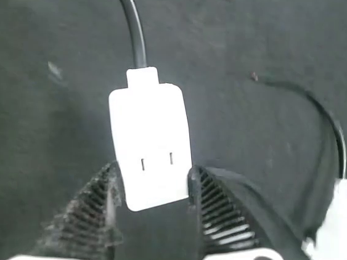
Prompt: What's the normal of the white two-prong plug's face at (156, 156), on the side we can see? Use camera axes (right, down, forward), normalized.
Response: [0.25, 0.07, -0.97]

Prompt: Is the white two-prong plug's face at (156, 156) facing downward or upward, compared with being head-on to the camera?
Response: downward

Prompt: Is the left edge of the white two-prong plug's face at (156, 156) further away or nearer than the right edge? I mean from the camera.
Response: nearer

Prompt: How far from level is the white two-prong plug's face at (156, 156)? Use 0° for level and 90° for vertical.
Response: 8°

